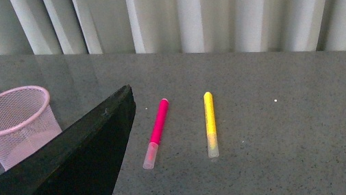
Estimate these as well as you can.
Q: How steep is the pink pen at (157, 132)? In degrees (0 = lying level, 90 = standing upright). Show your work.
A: Ends: upper (166, 98); lower (147, 169)
Axis, lower to upper (right, down, forward): [0.16, -0.69, 0.70]
Up: [-0.12, -0.75, -0.65]
Result: 3°
